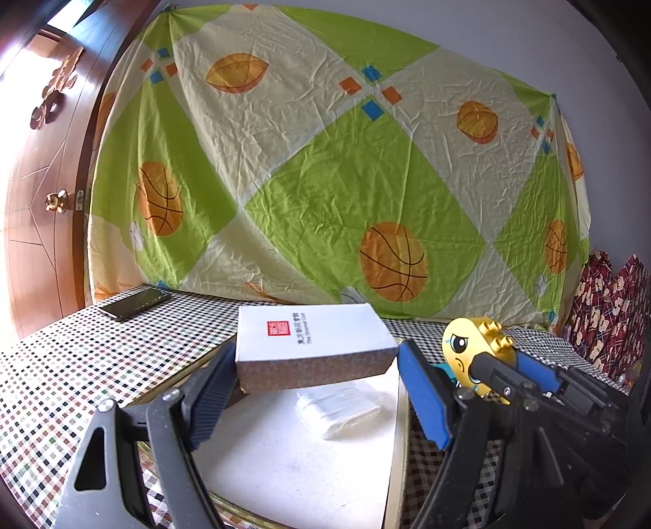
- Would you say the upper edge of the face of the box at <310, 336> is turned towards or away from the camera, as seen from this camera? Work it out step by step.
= Normal (right, down, forward): [0.11, -0.89, -0.44]
Result: away
